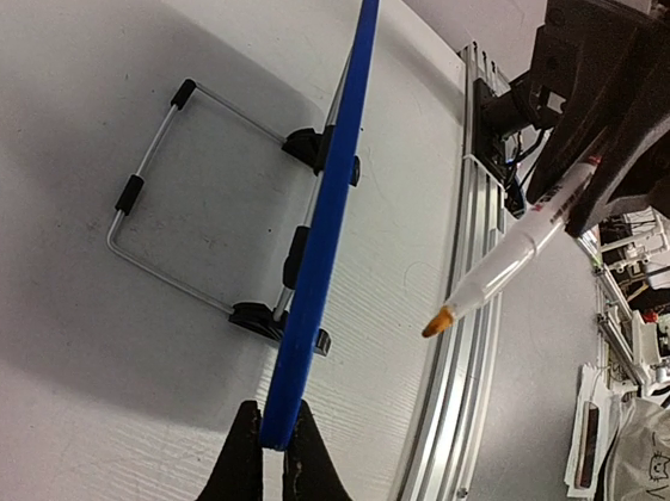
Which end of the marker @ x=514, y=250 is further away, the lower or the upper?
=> upper
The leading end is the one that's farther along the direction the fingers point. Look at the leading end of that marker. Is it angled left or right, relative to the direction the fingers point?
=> right
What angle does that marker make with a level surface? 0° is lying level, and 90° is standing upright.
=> 23 degrees
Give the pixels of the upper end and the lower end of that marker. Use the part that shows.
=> x=595, y=153 and x=426, y=338
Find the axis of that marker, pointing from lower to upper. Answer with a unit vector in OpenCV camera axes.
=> x=0.77, y=-0.56, z=0.30
